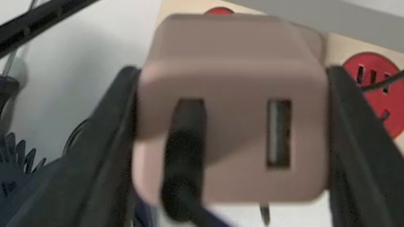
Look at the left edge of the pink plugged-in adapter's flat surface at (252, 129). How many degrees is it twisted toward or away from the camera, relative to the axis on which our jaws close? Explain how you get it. Normal (right, down, forward): [-0.03, 0.42, -0.91]
Line between the fingertips: [1.00, 0.03, -0.06]
Result: Toward the camera by 2 deg
